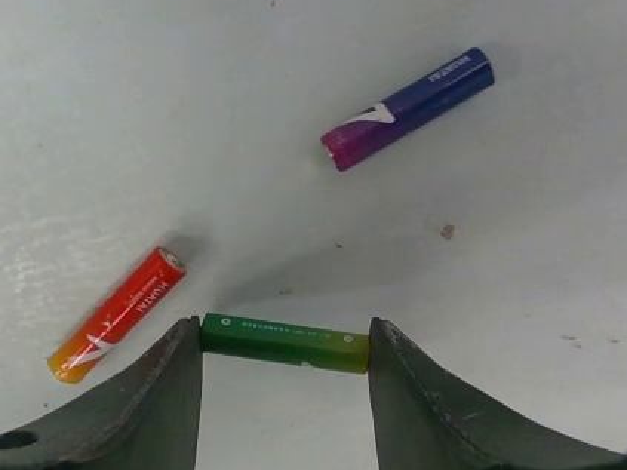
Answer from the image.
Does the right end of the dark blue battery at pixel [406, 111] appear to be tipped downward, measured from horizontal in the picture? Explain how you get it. Ends: right [490, 63]; left [329, 155]
Result: no
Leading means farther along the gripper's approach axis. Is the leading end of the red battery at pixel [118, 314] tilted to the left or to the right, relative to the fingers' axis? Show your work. Ends: upper [175, 256]; lower [58, 377]
Axis, lower to upper (right, down, forward): [0.71, -0.70, -0.07]
Fingers: [-0.02, -0.74, 0.67]
Result: to the right
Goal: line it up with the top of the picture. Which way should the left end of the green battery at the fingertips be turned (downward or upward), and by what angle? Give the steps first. Ends: left [200, 331]; right [369, 357]
Result: turn it 9° downward
